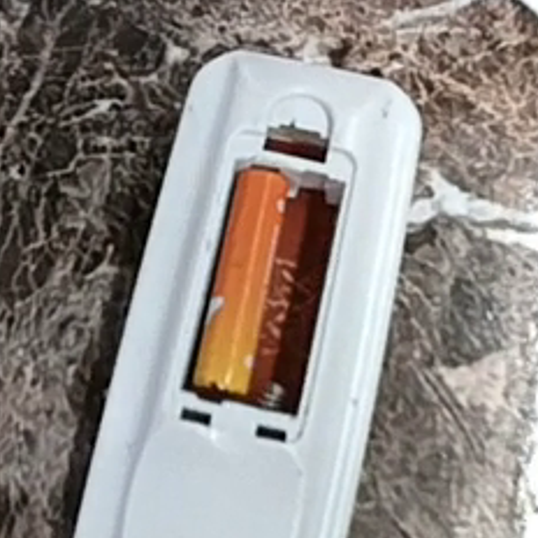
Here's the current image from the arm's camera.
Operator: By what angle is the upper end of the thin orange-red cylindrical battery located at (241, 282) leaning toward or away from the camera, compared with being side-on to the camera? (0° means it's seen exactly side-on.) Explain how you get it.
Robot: Ends: upper (264, 169); lower (218, 395)
Axis, lower to upper (right, down, forward): (0.19, -0.94, 0.27)
Result: away from the camera by 15 degrees
